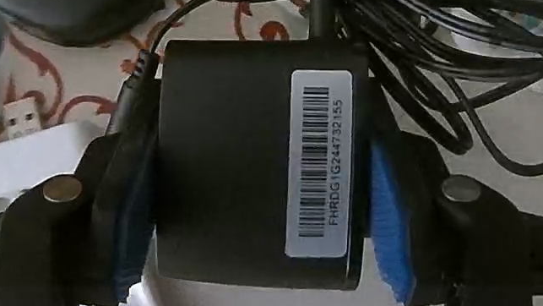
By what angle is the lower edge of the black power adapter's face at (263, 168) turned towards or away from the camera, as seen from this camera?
away by 5°
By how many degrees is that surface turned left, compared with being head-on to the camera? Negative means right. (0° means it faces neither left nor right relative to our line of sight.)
5
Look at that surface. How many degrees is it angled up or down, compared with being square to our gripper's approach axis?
up by 33°
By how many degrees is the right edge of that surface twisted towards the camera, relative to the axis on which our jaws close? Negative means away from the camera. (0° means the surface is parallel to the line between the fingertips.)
6
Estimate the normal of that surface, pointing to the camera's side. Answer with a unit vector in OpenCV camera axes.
x=-0.08, y=0.06, z=-1.00
